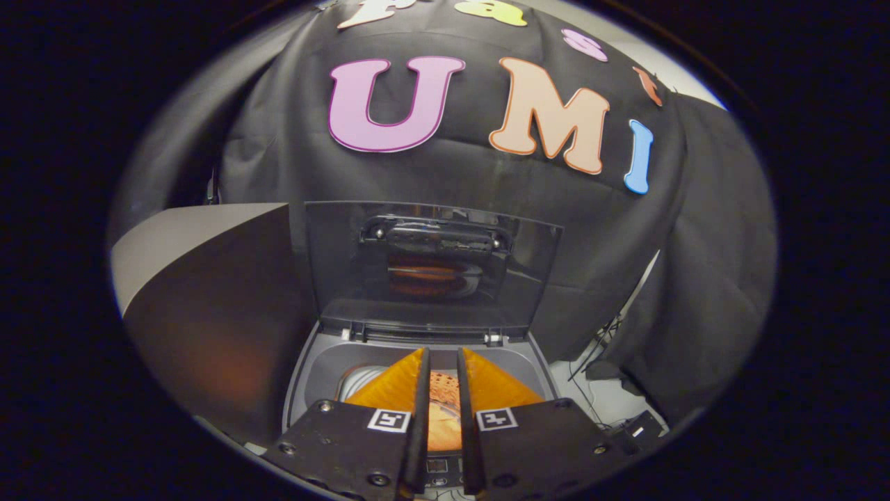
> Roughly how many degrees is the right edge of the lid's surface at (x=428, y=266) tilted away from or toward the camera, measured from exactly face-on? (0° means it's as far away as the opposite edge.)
away by 2°
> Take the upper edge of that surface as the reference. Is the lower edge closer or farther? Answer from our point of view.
farther
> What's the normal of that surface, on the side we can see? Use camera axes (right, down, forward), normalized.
x=0.09, y=0.37, z=-0.92
